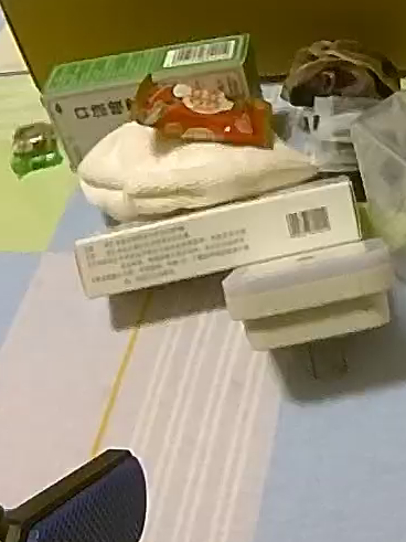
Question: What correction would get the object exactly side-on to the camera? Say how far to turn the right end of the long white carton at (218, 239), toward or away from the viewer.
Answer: turn it away from the viewer by 8°

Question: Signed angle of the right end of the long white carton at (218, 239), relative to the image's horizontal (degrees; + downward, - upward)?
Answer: -14

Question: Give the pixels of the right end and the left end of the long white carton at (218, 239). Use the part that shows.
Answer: (359, 204) and (78, 274)

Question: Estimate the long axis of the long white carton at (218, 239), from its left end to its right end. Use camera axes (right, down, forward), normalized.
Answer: [0.96, -0.23, -0.17]

